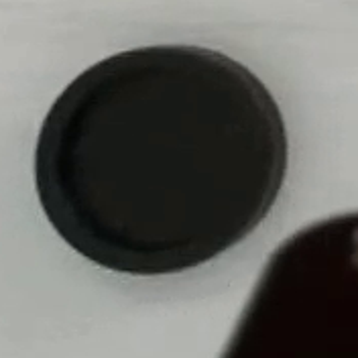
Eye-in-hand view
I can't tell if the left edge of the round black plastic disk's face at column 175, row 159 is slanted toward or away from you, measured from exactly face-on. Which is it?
Away.
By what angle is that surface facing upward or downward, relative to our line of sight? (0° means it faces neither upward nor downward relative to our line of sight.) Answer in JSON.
{"direction": "down", "degrees": 6}
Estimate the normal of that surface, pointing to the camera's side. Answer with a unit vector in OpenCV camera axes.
(-0.33, 0.12, -0.94)
